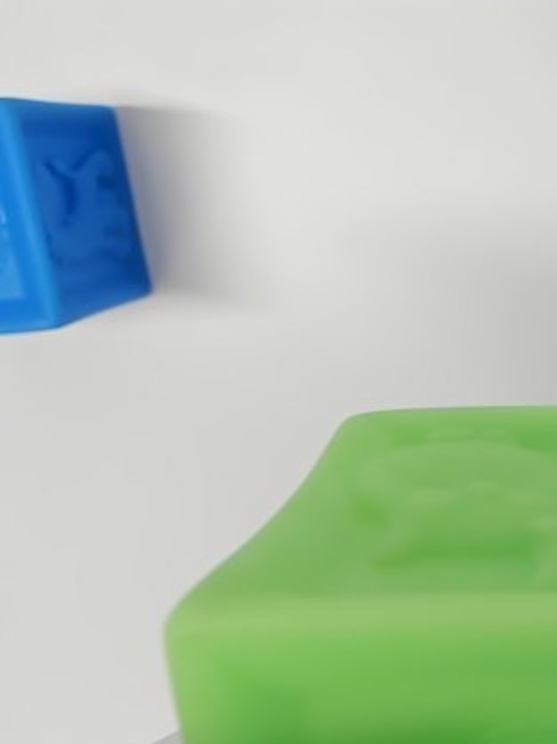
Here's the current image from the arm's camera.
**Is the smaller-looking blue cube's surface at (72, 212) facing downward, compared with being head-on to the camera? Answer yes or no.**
no

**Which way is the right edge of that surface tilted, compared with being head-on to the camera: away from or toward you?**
away

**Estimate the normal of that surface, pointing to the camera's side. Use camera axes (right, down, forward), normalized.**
x=0.94, y=-0.10, z=-0.31

